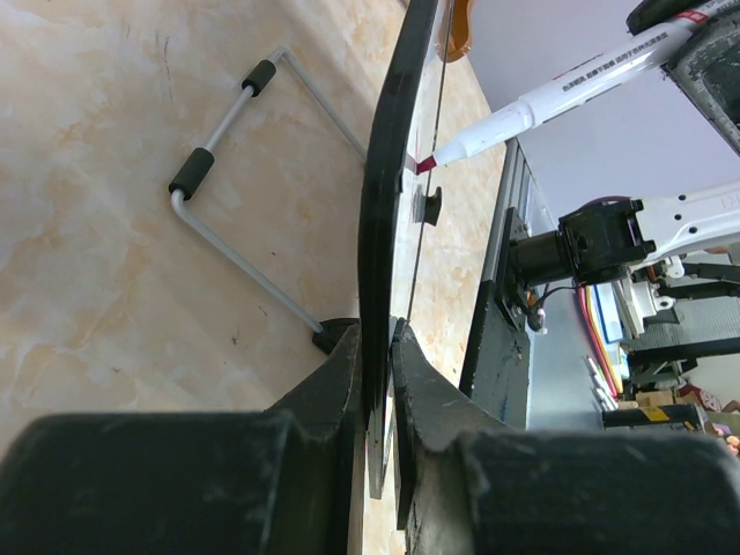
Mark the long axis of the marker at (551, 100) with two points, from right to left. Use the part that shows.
(739, 0) and (415, 170)
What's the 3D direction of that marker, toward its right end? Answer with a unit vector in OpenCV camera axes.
x=0.87, y=-0.42, z=-0.25
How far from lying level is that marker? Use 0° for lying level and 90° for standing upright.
70 degrees
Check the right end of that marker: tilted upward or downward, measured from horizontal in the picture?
up
